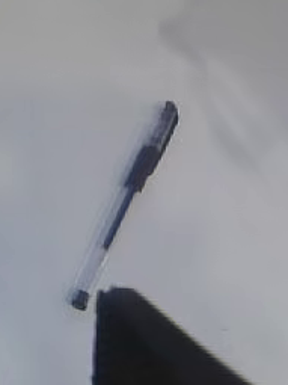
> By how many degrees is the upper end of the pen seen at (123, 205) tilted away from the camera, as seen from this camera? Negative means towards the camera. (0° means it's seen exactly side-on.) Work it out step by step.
Ends: upper (175, 103); lower (71, 306)
Axis, lower to upper (right, down, forward): (0.40, -0.81, 0.43)
Result: 25
